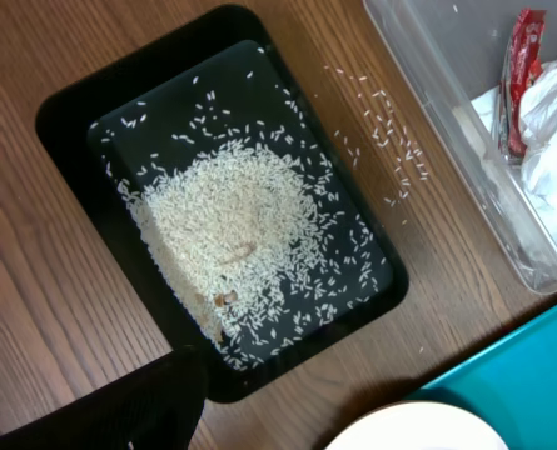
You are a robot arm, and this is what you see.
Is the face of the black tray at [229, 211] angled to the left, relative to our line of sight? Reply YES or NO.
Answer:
YES
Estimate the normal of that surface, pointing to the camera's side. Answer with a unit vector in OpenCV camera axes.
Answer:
[-0.20, 0.01, -0.98]
